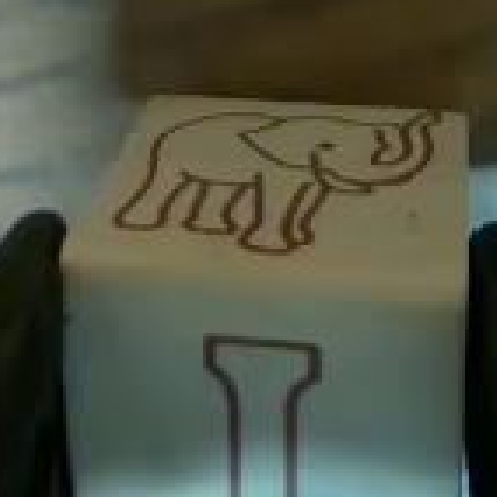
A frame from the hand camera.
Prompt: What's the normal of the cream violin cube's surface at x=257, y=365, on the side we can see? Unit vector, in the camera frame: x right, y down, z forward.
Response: x=-0.15, y=0.45, z=-0.88

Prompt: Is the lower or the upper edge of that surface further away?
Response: lower

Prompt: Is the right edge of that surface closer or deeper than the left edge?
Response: closer

